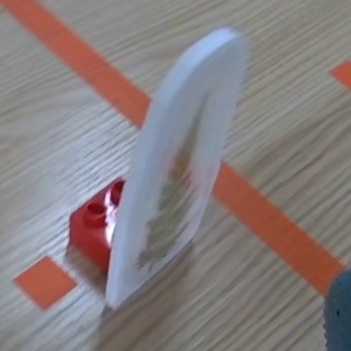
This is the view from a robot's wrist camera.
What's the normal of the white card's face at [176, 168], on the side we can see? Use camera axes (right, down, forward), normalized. x=0.78, y=0.53, z=-0.33
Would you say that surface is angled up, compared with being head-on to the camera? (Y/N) N
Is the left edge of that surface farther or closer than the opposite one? Closer
